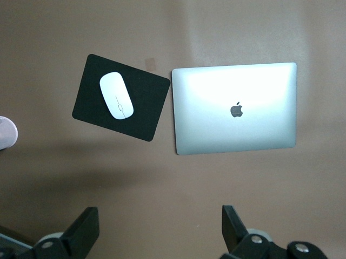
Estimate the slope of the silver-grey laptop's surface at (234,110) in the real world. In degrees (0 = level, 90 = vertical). 0 deg.
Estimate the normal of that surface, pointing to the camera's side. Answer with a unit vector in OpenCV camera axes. (0.01, 0.13, -0.99)
